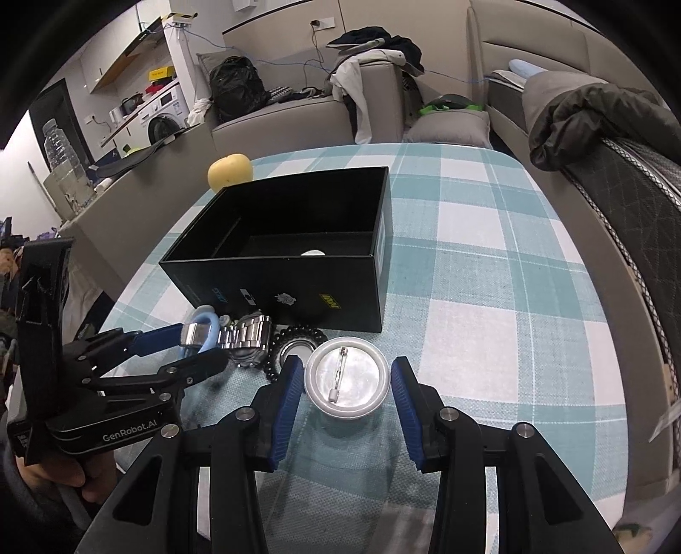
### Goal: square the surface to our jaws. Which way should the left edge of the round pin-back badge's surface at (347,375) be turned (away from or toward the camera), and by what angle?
turn it toward the camera by 3°

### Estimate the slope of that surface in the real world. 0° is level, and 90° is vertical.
12°

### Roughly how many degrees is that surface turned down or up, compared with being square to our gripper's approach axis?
up by 44°

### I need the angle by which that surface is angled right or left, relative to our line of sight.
left by 4°

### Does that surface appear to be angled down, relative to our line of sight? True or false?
false

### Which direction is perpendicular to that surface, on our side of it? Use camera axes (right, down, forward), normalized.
(-0.08, -0.54, -0.84)

